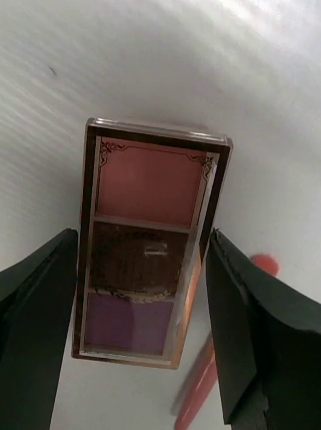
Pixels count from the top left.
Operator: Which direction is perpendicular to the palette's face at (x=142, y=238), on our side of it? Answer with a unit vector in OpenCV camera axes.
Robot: [0.02, 0.46, -0.89]
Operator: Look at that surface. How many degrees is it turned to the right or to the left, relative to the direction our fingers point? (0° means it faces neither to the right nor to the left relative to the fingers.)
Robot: right by 1 deg
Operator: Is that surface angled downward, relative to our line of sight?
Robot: yes
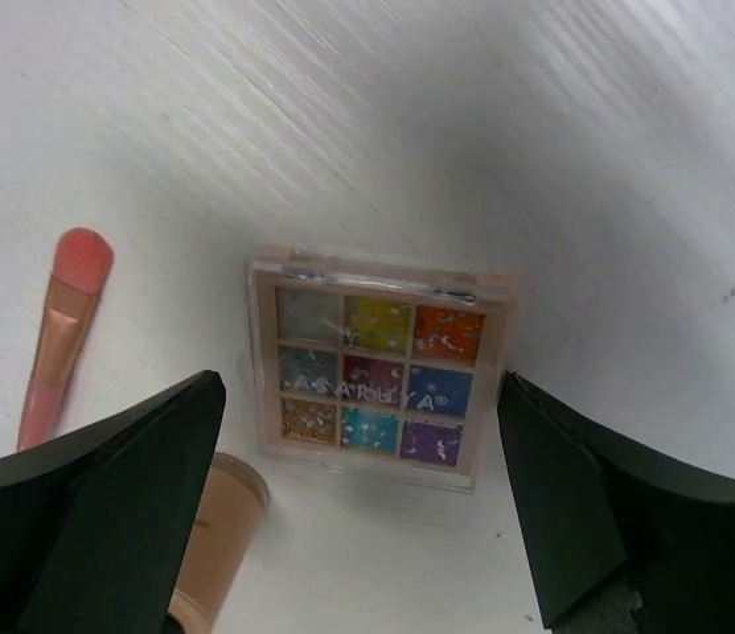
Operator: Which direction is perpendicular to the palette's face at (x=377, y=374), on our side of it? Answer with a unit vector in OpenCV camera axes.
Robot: [-0.19, 0.51, -0.84]
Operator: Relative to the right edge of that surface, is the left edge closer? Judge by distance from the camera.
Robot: no
